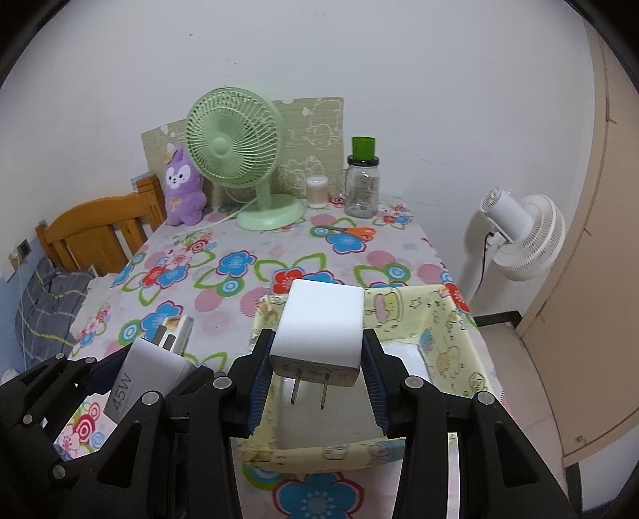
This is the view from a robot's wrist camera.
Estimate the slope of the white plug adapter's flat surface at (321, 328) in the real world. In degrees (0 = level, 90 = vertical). 7°
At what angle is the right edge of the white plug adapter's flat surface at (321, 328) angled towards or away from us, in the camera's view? 0°
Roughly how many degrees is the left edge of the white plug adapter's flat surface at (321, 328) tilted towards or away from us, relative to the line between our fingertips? away from us by 1°
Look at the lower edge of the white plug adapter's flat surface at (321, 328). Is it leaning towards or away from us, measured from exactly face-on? towards us
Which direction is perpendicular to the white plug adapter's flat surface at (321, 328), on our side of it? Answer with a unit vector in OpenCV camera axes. [0.00, -0.72, -0.69]
